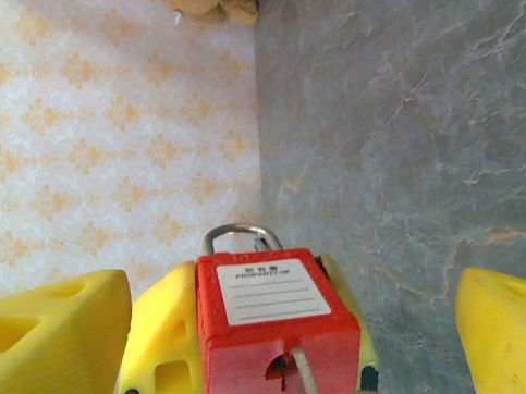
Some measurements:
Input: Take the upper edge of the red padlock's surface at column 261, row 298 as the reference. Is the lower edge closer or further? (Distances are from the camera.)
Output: Closer.
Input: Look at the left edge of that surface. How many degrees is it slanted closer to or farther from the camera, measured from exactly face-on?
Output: 4 deg closer to the camera.
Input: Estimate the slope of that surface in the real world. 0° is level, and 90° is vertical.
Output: 86 deg.
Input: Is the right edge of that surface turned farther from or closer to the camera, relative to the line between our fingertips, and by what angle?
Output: 4 deg farther from the camera.
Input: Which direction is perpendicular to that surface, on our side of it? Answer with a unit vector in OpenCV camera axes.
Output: [0.04, -0.93, -0.36]
